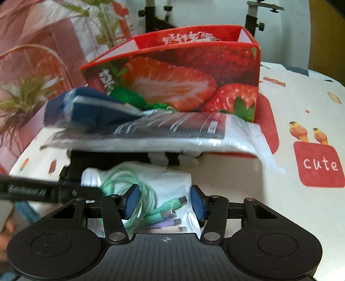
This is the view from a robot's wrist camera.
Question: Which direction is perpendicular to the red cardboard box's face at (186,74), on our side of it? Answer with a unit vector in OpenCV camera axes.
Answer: (-0.30, 0.72, -0.62)

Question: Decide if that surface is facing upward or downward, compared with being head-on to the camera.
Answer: down

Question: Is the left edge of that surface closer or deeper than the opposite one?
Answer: deeper

